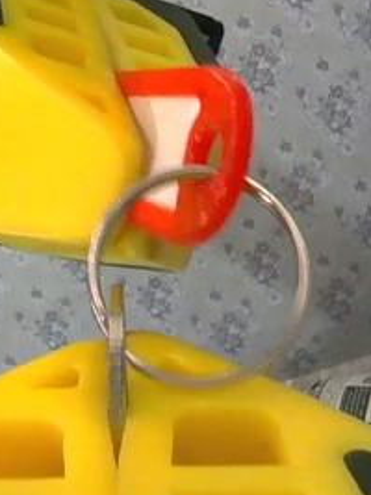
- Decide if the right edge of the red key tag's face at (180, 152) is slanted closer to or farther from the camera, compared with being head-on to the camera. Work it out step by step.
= Normal (right, down, forward): x=-0.85, y=-0.07, z=-0.52
Result: Closer
